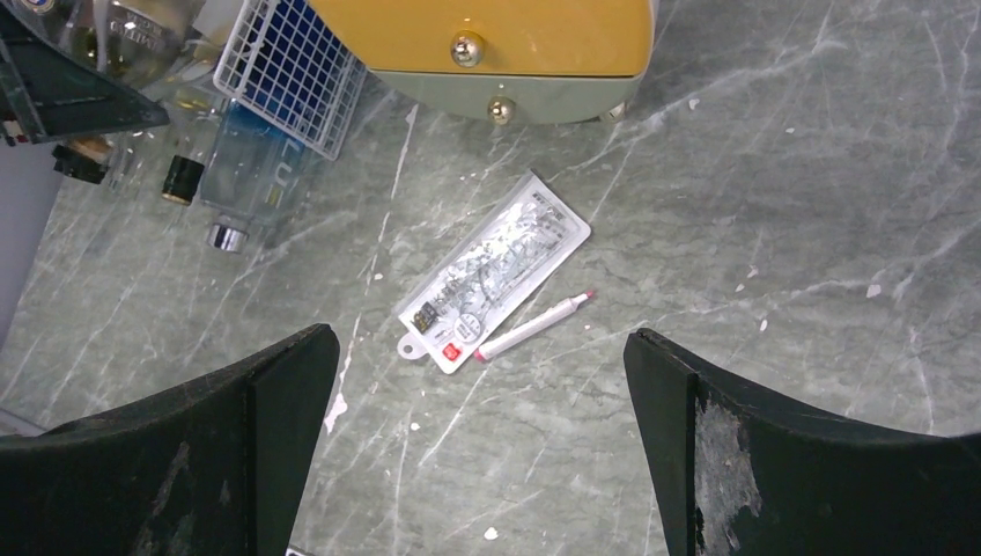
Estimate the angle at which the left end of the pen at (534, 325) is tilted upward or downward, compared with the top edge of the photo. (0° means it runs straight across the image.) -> 29° downward.
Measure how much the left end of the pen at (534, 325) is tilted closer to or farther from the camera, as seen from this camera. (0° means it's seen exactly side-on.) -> 8° farther from the camera.
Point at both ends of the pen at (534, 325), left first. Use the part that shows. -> (475, 358) and (594, 293)
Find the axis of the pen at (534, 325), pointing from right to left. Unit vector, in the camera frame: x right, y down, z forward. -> [-0.86, 0.49, 0.16]
